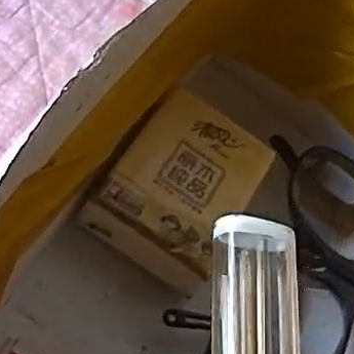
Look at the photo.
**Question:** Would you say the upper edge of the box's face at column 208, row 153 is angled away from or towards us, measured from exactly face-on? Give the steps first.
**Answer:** Normal (right, down, forward): [0.37, -0.46, -0.80]
Result: away

